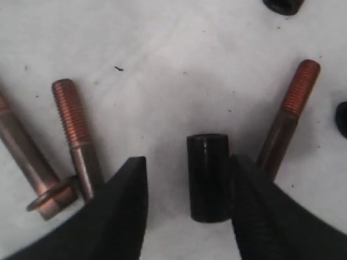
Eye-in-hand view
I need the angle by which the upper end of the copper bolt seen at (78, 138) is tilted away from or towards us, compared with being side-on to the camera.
6 degrees away from us

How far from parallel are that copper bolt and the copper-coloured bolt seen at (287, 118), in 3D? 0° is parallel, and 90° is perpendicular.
45 degrees

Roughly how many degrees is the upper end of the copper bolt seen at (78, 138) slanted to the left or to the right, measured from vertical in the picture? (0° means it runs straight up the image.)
16 degrees to the left

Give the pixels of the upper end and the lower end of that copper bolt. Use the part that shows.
(61, 79) and (96, 197)

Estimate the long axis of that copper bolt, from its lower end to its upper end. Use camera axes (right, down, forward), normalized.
[-0.32, -0.95, 0.03]

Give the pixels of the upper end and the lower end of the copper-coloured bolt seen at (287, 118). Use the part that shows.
(313, 60) and (263, 175)

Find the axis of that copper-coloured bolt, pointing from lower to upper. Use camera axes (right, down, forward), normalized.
[0.44, -0.90, 0.03]

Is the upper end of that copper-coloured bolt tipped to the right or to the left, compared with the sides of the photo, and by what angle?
24 degrees to the right

